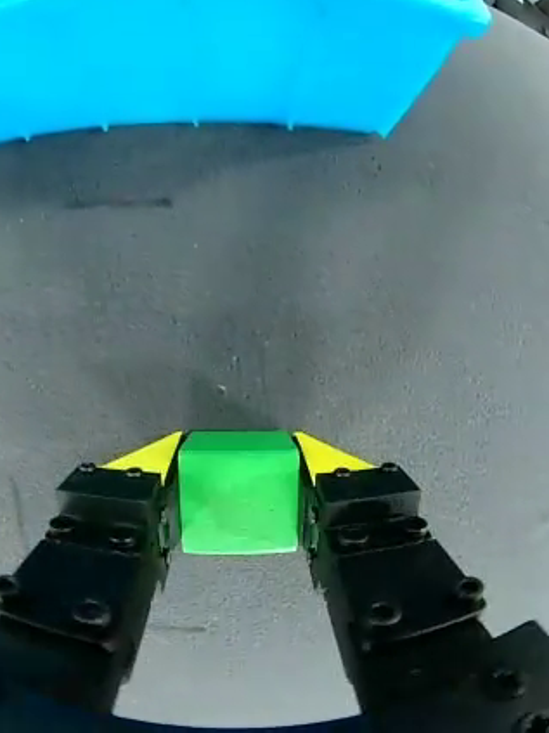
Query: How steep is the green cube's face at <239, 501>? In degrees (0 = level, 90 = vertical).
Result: 2°.
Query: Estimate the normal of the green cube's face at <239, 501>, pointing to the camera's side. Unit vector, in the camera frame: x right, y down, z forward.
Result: (0.15, 0.04, -0.99)
